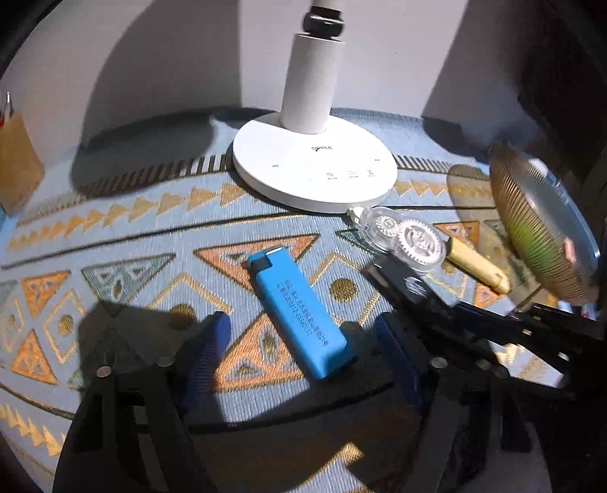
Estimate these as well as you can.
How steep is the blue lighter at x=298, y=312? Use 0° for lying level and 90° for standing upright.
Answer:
1°.
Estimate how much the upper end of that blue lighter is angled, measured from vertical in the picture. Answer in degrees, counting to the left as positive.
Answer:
33
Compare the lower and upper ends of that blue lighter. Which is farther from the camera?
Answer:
Upper.
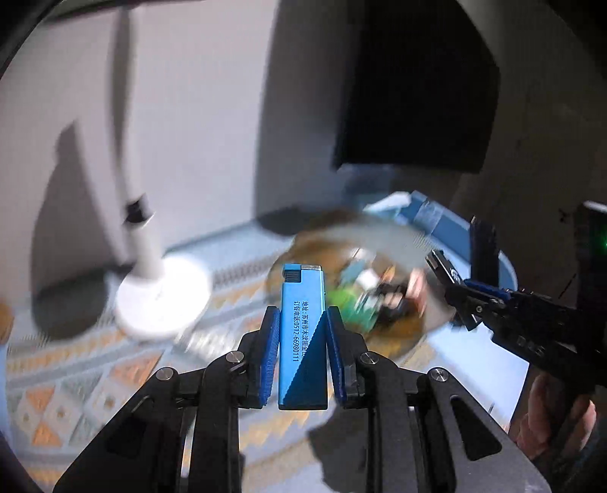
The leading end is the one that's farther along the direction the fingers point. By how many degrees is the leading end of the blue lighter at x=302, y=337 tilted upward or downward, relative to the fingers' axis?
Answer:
Up by 35°.
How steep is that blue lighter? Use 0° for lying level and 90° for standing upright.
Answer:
11°.
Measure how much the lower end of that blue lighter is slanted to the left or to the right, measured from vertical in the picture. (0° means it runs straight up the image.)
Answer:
0°.
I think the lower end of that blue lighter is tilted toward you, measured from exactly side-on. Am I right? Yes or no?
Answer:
Yes.
